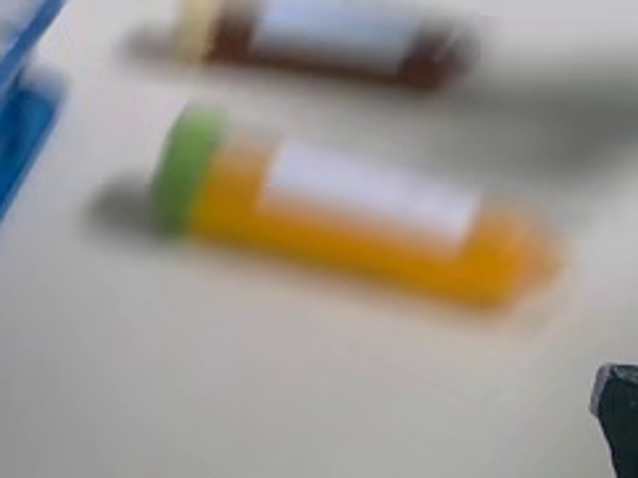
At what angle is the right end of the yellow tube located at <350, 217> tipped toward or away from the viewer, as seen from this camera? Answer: away by 4°
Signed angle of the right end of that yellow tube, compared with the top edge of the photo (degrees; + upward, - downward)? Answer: -16
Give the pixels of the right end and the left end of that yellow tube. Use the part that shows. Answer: <552, 274> and <159, 164>
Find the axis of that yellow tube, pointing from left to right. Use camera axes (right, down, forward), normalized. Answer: x=0.96, y=0.28, z=0.04
